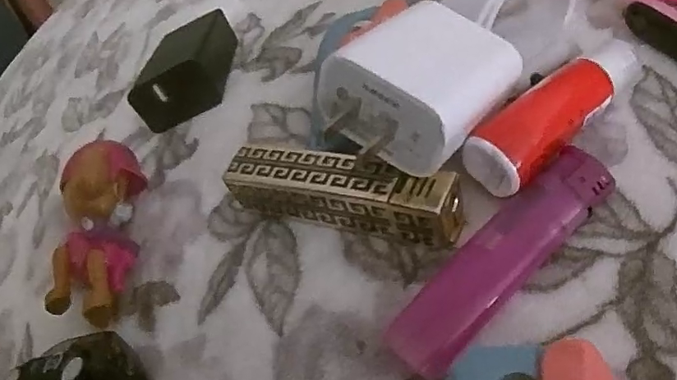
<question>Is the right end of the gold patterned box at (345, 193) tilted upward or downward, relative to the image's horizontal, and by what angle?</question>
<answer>12 deg downward.</answer>
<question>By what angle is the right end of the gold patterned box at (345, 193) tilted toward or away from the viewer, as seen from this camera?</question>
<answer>33 deg toward the viewer.</answer>
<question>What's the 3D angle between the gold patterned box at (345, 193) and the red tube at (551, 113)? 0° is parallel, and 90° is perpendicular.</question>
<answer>70 deg.</answer>
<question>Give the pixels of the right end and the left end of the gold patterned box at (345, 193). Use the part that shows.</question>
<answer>(465, 221) and (225, 170)</answer>
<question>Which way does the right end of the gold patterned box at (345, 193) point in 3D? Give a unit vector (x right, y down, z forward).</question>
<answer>x=0.83, y=0.19, z=-0.52</answer>
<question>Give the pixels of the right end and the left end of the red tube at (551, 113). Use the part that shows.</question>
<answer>(633, 51) and (473, 179)</answer>
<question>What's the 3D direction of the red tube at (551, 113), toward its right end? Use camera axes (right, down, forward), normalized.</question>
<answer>x=0.73, y=-0.64, z=0.25</answer>
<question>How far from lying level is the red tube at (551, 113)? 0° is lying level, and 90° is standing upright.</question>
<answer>5 deg.</answer>
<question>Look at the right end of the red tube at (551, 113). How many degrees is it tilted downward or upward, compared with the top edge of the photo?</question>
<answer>38 deg upward.</answer>
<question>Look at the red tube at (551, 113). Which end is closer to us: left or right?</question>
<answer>The left end.</answer>
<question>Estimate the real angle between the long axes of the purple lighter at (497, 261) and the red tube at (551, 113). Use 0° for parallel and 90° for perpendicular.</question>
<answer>6 deg.</answer>
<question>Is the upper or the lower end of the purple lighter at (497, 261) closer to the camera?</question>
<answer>The lower end.</answer>
